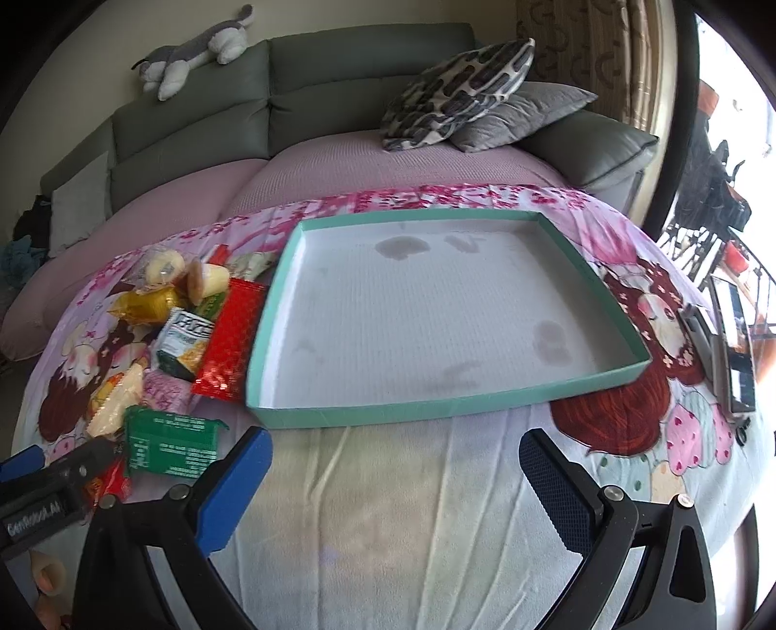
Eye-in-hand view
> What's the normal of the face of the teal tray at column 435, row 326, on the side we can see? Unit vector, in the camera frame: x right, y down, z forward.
[-0.06, -0.70, -0.71]
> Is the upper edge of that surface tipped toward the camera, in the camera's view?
Nope
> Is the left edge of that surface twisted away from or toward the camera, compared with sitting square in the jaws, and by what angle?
Away by 3 degrees
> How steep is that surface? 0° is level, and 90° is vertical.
0 degrees
